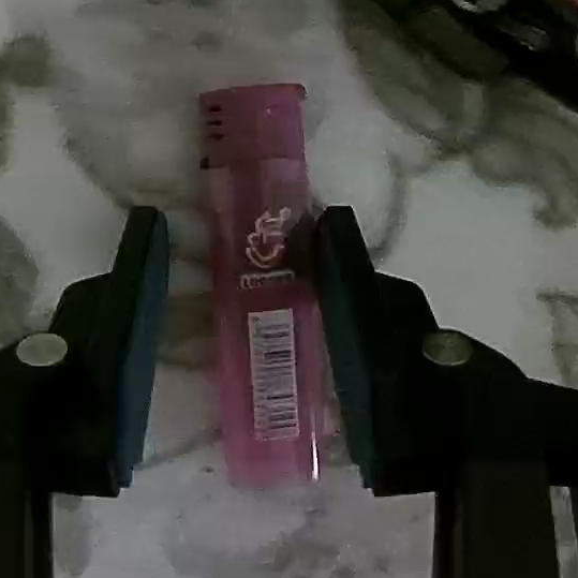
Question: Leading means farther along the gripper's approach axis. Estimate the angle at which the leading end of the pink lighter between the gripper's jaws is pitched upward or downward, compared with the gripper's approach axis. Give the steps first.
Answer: Ends: upper (253, 85); lower (277, 487)
Axis, lower to upper (right, down, forward): x=-0.06, y=-0.98, z=-0.21
Fingers: x=-0.09, y=-0.58, z=0.81
Result: 66° upward

